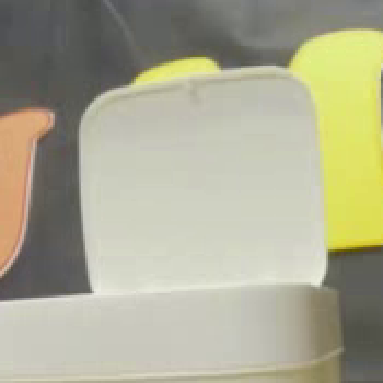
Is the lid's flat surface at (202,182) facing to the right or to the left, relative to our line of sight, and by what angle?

17° to the left

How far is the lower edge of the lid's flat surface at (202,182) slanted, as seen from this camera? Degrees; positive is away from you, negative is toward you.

-7

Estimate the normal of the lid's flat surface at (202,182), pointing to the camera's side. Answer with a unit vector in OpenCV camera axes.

x=-0.30, y=-0.10, z=-0.95

